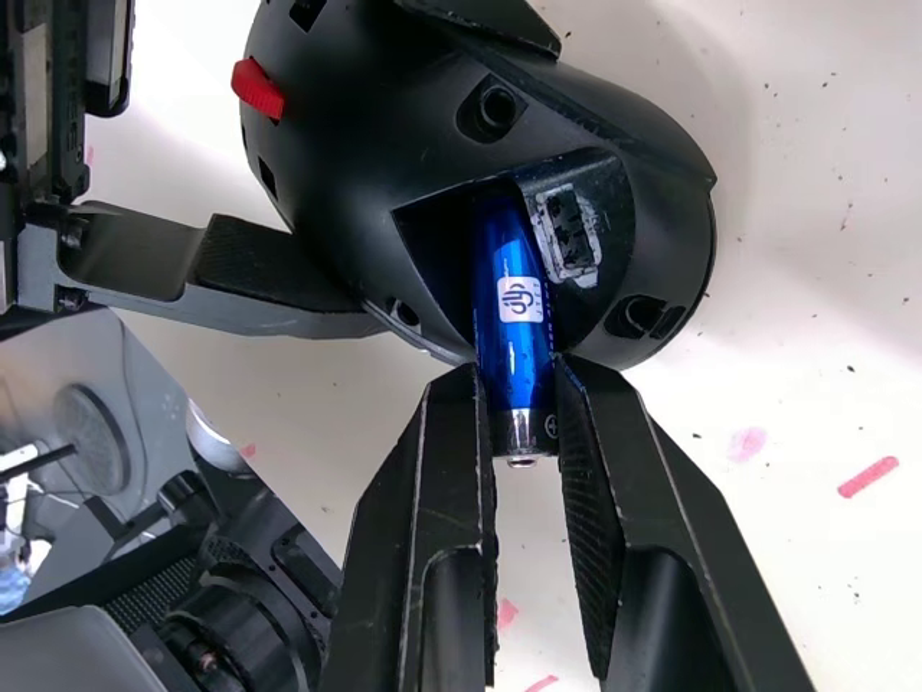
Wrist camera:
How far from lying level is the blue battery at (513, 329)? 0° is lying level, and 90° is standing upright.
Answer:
22°.
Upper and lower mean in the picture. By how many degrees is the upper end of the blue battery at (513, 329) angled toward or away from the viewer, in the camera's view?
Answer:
10° away.
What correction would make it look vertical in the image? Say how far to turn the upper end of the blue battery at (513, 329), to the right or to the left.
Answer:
Turn it 5° right.
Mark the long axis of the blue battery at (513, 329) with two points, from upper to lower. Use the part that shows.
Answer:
(500, 192) and (525, 465)
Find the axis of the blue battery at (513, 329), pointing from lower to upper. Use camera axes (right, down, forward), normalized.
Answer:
[-0.07, -0.99, 0.14]
